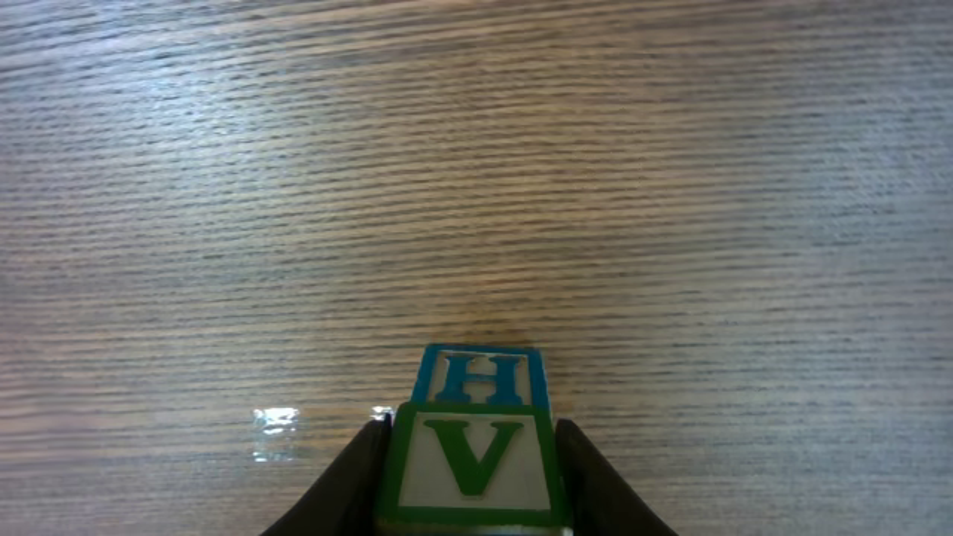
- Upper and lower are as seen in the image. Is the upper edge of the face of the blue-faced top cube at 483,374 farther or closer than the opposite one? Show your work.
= Normal (right, down, forward): x=0.03, y=-0.93, z=-0.36
Result: Farther.
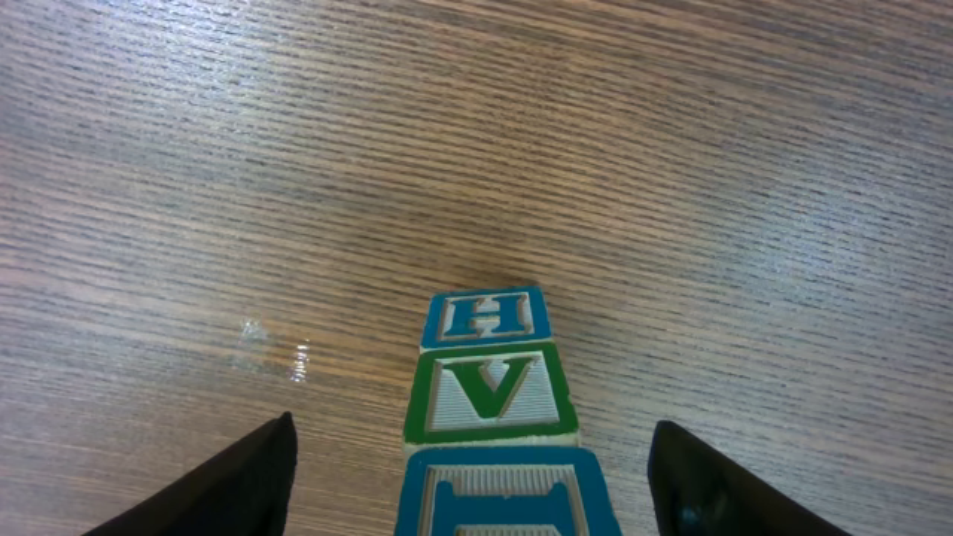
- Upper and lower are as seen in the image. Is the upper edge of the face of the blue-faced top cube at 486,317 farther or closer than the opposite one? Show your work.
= Normal (right, down, forward): x=-0.14, y=-0.91, z=-0.38
Result: Farther.
